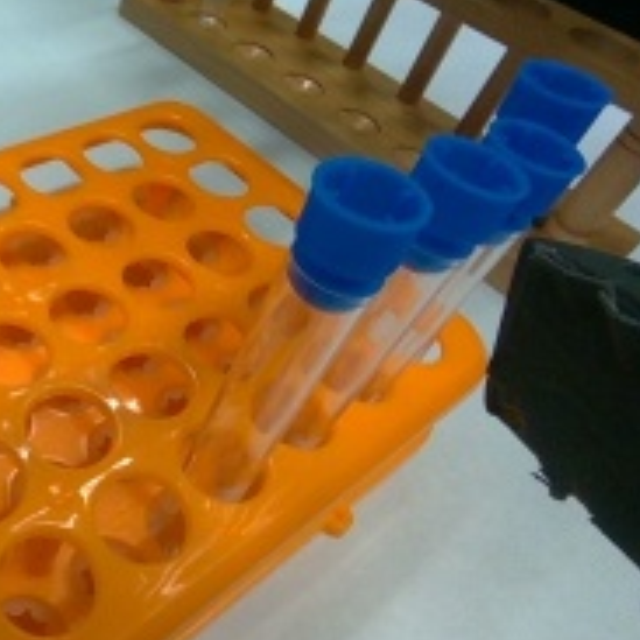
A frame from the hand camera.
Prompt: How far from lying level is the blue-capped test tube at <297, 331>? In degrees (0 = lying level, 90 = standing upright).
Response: 88 degrees

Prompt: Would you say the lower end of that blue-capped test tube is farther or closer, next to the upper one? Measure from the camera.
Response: farther

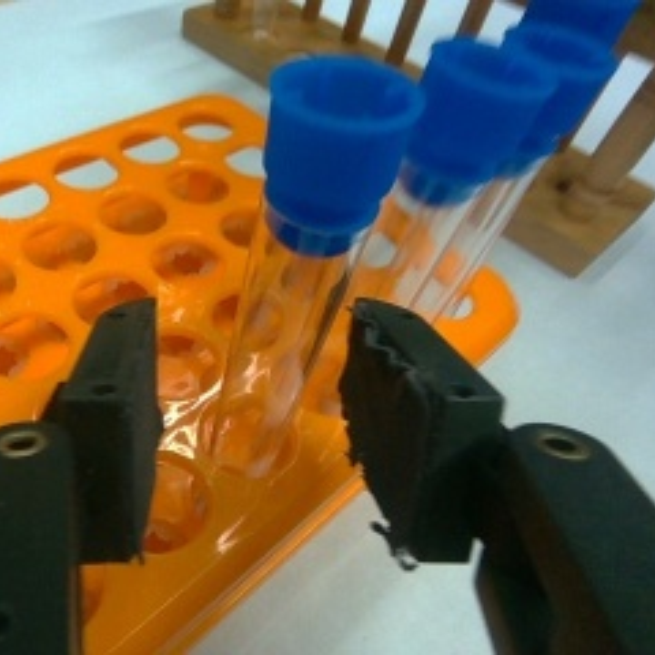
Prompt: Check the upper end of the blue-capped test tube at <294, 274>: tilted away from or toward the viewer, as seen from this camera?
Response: toward the viewer

